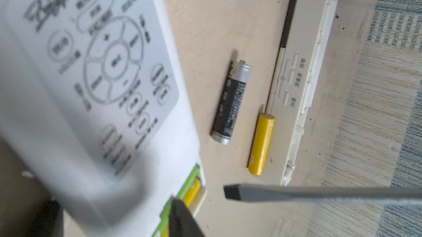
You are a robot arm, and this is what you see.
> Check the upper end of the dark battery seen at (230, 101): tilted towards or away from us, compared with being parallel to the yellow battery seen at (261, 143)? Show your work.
Ends: upper (242, 60); lower (219, 142)
Axis, lower to upper (right, down, forward): x=0.30, y=-0.93, z=-0.19
Other ends: upper (268, 113); lower (254, 174)
Other axis, lower to upper: x=0.21, y=-0.91, z=-0.35
Result: Away from us
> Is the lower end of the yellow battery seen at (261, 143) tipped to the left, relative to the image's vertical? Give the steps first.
Ends: lower (254, 174); upper (268, 113)
Result: Yes
